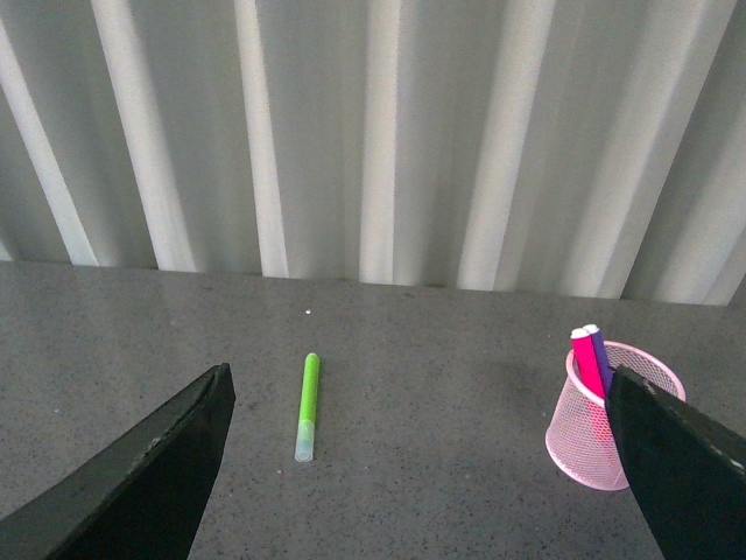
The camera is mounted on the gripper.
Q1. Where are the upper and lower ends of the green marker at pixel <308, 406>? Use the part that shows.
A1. <313, 353> and <303, 461>

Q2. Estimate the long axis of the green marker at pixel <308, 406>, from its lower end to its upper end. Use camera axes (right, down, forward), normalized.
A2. (-0.05, -0.54, 0.84)

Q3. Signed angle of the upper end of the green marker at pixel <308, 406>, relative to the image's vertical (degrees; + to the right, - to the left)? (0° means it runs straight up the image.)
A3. 5

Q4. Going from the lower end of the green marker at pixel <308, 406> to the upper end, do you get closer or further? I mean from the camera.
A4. Further.

